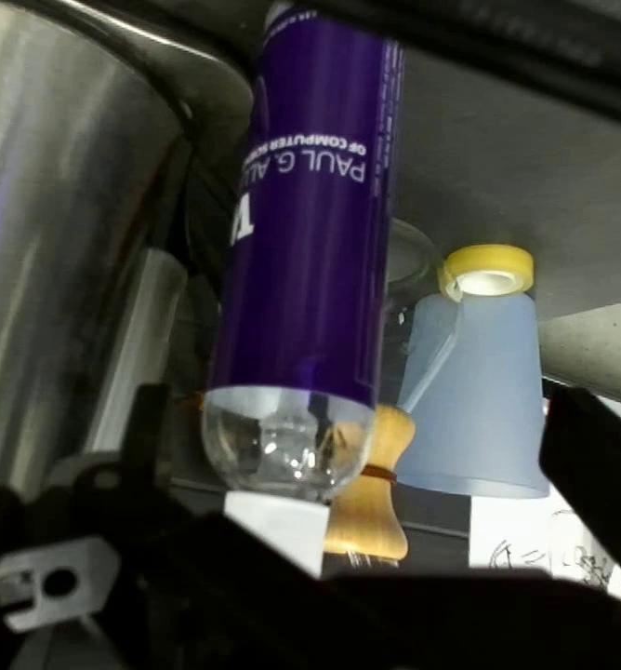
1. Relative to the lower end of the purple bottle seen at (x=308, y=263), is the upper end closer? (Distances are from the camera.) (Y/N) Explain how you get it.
Ends: upper (x=342, y=9); lower (x=277, y=497)
Axis, lower to upper (right, down, forward): (0.12, -0.95, 0.28)
Result: N
